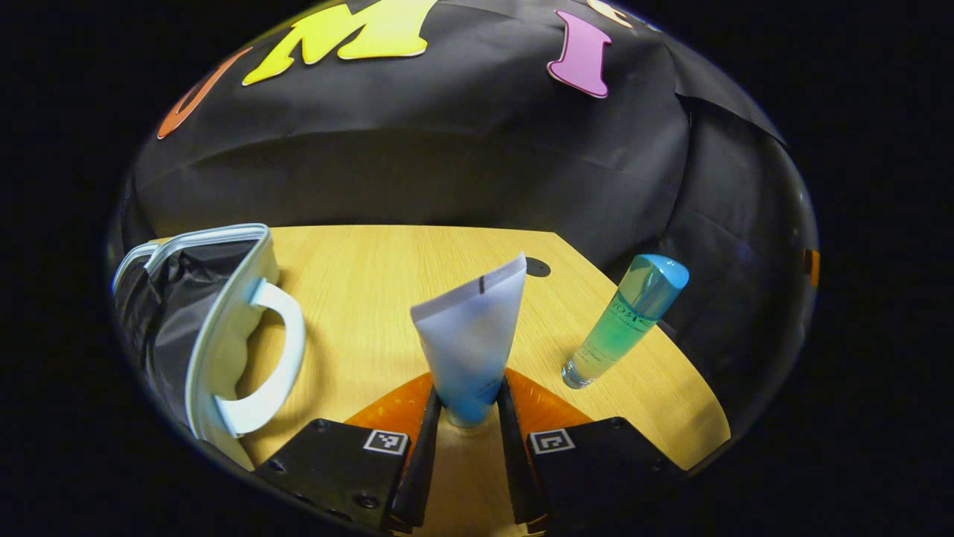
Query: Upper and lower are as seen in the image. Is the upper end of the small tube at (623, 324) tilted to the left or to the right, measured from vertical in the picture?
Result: To the right
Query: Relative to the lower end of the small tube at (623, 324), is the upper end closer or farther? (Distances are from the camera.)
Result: Closer
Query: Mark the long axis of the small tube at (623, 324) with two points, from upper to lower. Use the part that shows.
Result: (668, 257) and (566, 384)
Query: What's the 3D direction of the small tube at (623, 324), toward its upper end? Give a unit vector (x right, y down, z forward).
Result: [0.11, -0.81, -0.57]
